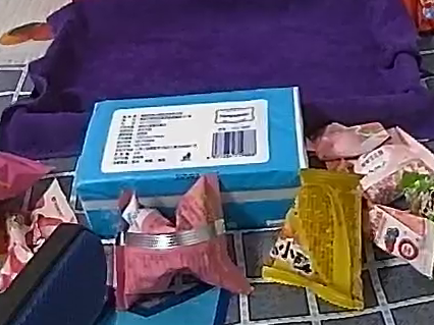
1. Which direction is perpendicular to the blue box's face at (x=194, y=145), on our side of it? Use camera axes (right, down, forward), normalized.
x=-0.14, y=-0.70, z=-0.70
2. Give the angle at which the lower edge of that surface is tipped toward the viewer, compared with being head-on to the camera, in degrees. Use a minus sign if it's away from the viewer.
47
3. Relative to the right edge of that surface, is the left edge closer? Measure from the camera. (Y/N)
N
